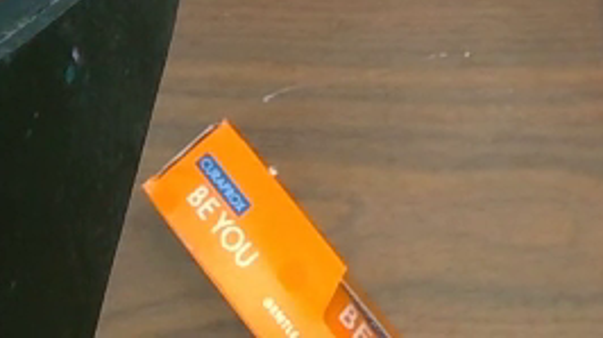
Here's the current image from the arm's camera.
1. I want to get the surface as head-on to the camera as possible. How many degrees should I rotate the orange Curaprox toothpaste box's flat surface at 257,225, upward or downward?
turn it 5° down
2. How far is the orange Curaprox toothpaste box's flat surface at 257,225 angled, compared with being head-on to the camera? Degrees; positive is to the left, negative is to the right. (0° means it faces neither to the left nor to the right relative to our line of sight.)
-2
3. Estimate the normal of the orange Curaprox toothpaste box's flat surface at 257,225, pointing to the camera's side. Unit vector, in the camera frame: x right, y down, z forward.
x=0.07, y=-0.13, z=-0.99
